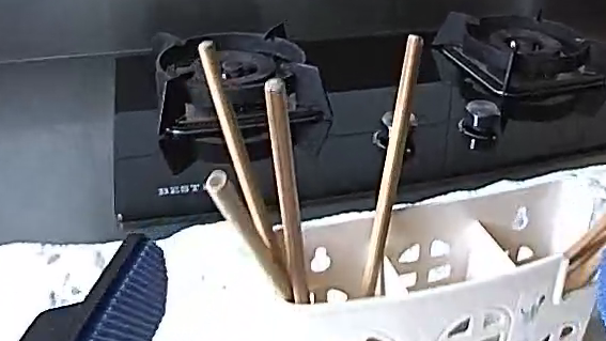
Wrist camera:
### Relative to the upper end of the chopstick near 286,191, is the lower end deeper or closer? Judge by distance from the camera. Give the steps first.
Ends: lower 300,304; upper 275,78
Axis, upper to lower (right, down, forward): (0.06, 0.76, 0.64)
Result: Deeper.

